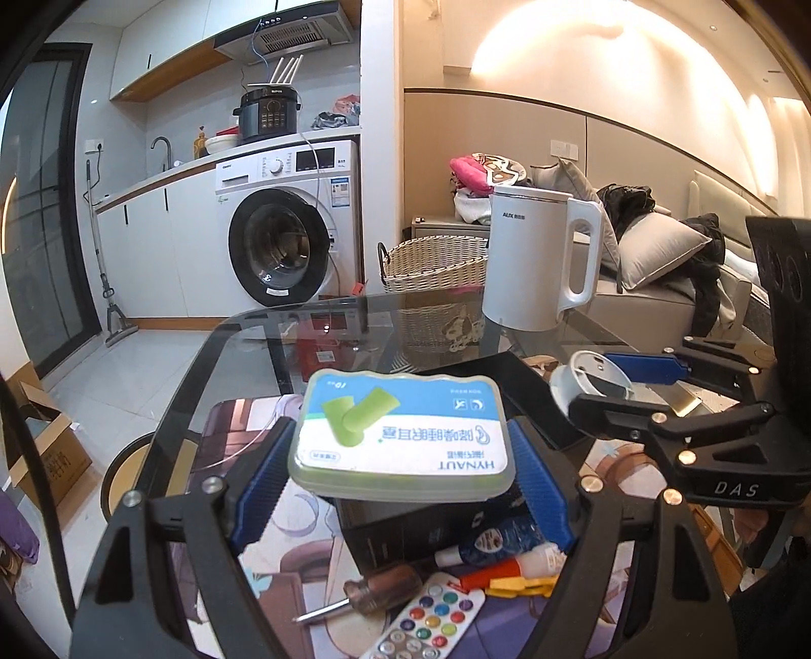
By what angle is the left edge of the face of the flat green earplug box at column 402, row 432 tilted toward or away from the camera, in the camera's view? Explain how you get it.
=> Normal (right, down, forward): x=0.06, y=-0.78, z=-0.62
Result: 3° toward
